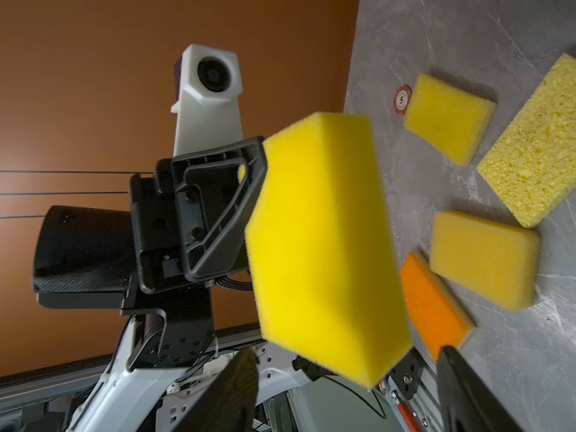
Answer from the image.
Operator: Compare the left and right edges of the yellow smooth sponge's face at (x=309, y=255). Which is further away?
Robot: Left.
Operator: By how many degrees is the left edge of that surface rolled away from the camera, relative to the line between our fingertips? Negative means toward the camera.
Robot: 44
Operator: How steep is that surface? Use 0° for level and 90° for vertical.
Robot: 18°.
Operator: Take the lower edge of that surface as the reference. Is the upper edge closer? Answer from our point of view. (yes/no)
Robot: Yes.
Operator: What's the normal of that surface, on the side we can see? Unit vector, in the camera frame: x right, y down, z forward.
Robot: [-0.81, 0.18, -0.55]
